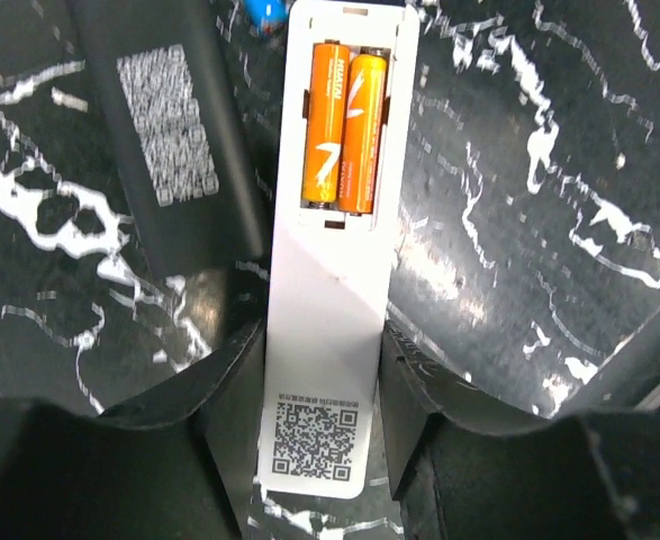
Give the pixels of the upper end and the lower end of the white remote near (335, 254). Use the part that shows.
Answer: (362, 2) and (310, 495)
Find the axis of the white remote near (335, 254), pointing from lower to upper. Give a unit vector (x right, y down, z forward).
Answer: x=0.10, y=-0.99, z=-0.13
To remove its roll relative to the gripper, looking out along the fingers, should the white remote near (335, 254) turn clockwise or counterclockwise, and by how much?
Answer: turn it counterclockwise by 7 degrees
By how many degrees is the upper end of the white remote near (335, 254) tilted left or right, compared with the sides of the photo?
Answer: right by 6 degrees
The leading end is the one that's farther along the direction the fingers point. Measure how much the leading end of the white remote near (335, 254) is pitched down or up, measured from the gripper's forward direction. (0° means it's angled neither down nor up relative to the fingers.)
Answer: up by 49 degrees
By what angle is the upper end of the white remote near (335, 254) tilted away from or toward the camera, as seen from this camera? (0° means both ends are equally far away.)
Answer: toward by 8 degrees
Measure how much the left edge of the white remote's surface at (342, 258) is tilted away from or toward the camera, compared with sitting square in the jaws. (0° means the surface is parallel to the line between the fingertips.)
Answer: away by 1 degree
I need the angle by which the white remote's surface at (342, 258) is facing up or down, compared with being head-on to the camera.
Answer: down by 6 degrees
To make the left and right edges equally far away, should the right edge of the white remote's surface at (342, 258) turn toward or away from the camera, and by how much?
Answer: turn it toward the camera by 1 degree
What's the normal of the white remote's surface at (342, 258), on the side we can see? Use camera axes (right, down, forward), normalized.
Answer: x=-0.01, y=0.13, z=-0.99
